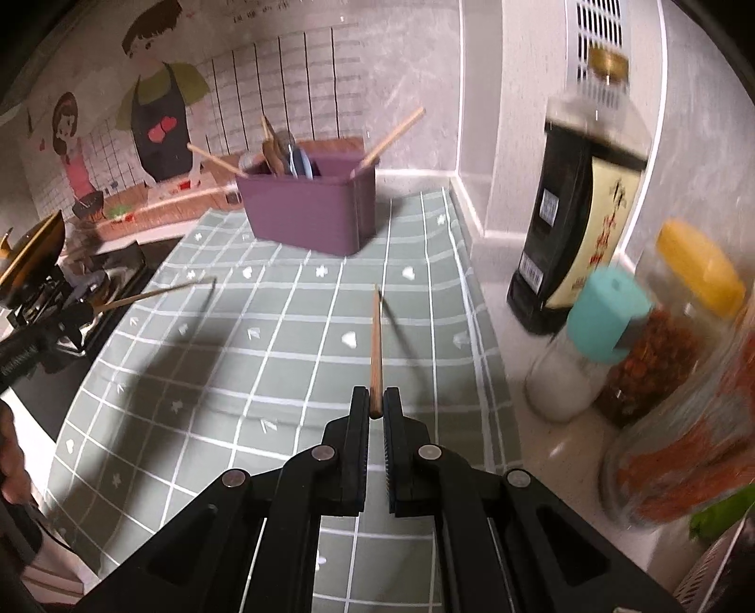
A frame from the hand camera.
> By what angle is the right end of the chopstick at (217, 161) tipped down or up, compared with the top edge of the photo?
Down by 28°.
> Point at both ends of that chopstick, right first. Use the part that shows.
(248, 178) and (186, 144)
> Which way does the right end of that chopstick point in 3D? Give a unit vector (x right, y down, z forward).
[0.74, 0.41, 0.53]
